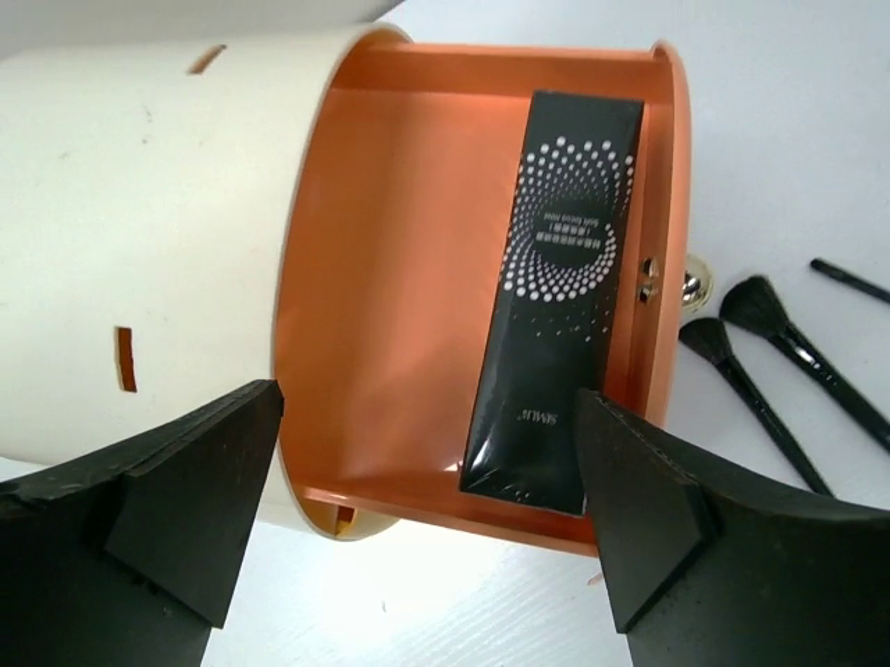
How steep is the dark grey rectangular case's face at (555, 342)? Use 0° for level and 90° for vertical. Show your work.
Normal (right, down, forward): [-0.22, -0.14, -0.97]
Up: [-0.20, -0.22, -0.95]
Result: 5°

